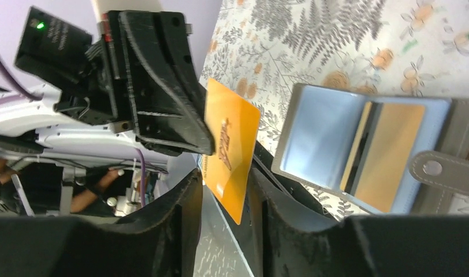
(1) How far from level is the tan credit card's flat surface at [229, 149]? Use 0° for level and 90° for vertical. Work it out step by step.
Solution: Normal (right, down, forward): (-0.79, 0.17, -0.59)
Up: (-0.87, -0.16, -0.48)
Result: 21 deg
